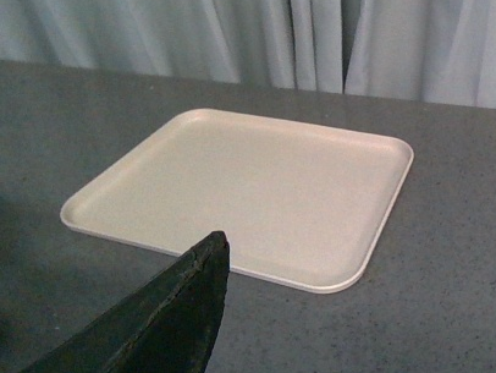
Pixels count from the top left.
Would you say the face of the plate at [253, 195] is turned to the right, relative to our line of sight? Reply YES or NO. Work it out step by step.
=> Normal (right, down, forward): (-0.17, -0.80, -0.58)
Result: NO
